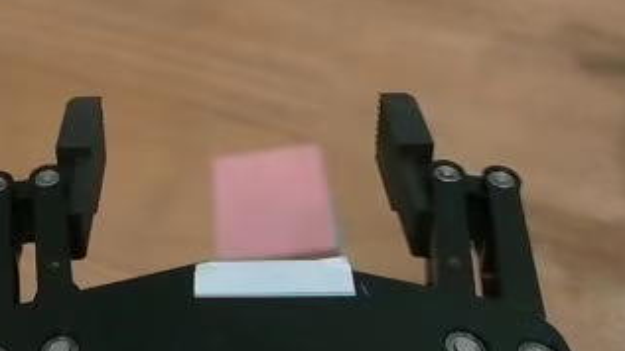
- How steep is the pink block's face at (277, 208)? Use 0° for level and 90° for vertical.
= 3°
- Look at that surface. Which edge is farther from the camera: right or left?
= the left edge
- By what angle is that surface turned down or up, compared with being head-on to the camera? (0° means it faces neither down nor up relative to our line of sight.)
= up by 29°
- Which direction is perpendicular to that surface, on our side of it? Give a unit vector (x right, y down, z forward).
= (-0.12, -0.51, -0.85)
